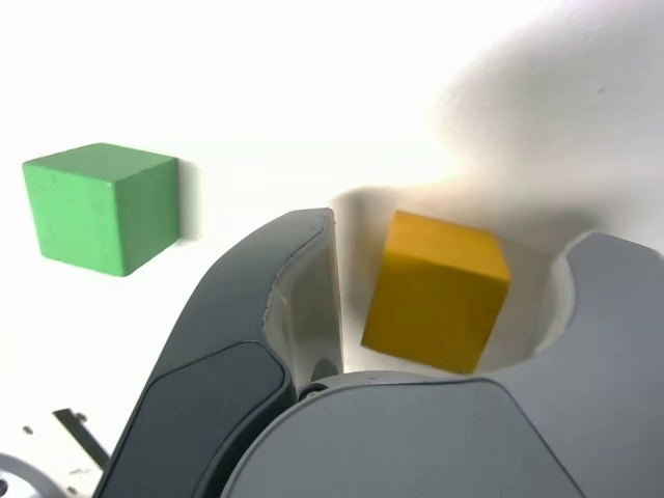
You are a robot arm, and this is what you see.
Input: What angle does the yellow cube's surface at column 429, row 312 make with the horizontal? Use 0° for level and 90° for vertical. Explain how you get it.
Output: Normal (right, down, forward): x=-0.22, y=0.35, z=-0.91
Up: x=-0.23, y=0.43, z=-0.88
Result: 5 degrees
